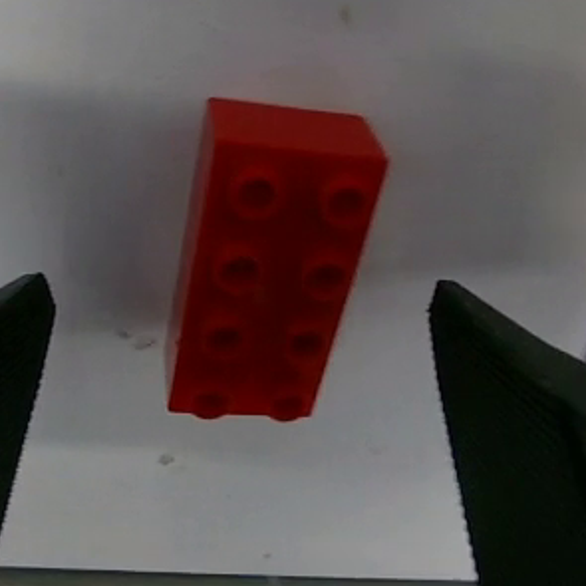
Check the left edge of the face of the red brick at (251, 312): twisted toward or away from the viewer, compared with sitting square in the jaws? toward
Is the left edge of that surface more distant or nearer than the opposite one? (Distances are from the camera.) nearer
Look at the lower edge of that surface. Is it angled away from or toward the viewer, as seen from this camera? away
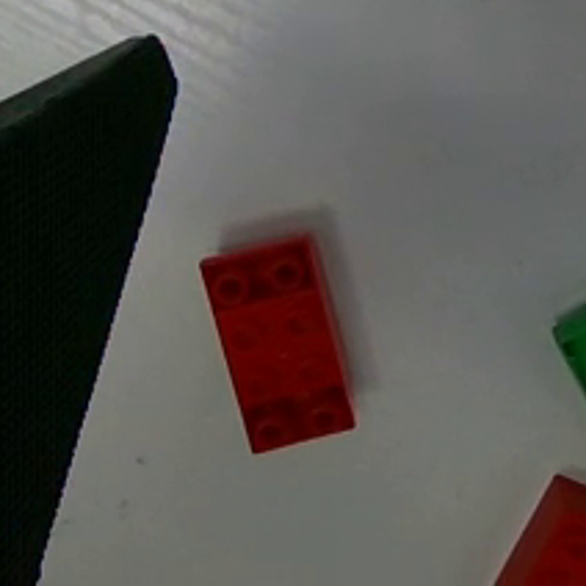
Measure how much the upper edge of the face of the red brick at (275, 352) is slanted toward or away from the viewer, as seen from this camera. toward by 28 degrees
